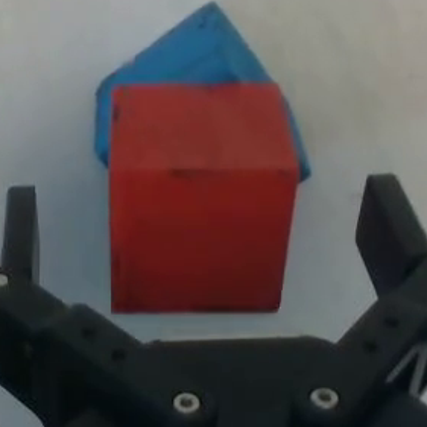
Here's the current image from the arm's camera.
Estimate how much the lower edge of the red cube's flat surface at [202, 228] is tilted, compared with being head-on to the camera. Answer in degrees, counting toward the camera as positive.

-35

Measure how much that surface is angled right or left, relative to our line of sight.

3° right.

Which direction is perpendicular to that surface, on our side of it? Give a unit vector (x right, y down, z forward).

x=0.06, y=0.55, z=-0.83

